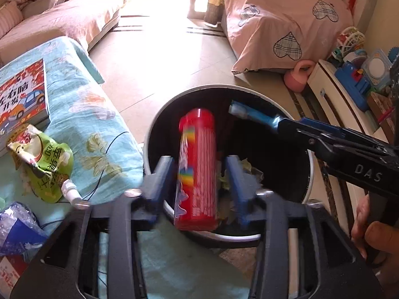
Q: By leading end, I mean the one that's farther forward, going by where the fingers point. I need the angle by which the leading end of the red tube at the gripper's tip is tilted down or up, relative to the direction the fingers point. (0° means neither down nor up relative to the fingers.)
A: 31° up
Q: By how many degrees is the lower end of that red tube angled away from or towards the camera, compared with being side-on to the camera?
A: 30° towards the camera
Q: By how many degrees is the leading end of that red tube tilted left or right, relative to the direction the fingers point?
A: 0°
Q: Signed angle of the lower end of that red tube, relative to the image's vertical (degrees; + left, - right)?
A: 0
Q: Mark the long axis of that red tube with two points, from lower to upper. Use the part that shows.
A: (199,231) and (198,108)
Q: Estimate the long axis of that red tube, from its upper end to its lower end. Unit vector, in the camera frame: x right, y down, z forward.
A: [0.01, 0.84, -0.54]
